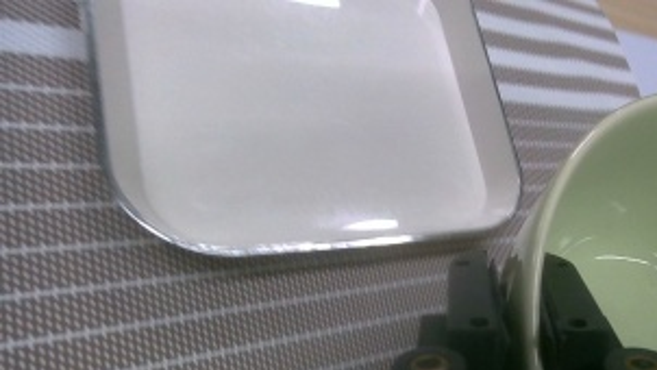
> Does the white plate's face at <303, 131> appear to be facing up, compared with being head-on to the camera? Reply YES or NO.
YES
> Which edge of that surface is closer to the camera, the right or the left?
the left edge
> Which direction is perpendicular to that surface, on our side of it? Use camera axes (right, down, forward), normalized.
(0.29, -0.43, -0.85)
